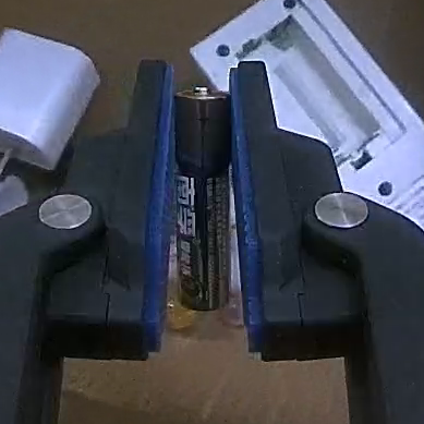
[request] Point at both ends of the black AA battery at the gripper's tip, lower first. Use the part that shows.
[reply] (x=202, y=311) and (x=204, y=86)
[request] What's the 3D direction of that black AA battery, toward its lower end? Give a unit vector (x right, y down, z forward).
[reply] (-0.01, 0.94, 0.35)
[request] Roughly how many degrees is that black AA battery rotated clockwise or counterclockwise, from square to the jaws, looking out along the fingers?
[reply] 0 degrees.
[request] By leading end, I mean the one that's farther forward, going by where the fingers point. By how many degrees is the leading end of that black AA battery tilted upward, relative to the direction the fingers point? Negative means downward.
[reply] 70
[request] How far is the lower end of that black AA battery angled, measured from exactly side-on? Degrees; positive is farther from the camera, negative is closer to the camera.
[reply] 20
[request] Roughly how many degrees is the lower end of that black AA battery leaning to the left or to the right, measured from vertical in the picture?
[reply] 0 degrees.
